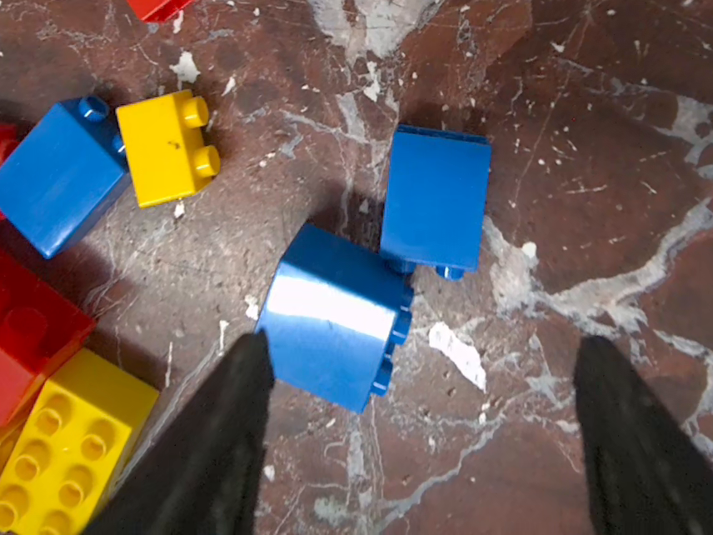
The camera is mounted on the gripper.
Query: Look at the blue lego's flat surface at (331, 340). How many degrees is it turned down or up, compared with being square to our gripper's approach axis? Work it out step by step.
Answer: Normal (right, down, forward): [-0.13, 0.36, -0.92]
Fingers: [0.07, -0.74, 0.67]
Result: up by 26 deg
